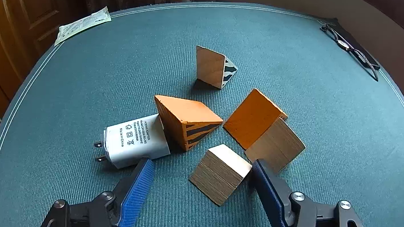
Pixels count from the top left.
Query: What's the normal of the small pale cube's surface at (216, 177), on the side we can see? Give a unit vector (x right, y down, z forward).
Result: x=-0.46, y=0.03, z=-0.89
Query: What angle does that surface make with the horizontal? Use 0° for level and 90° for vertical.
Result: 47 degrees
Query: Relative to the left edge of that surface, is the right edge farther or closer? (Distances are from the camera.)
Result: closer
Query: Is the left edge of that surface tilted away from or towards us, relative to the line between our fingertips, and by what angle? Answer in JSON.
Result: {"direction": "away", "degrees": 28}
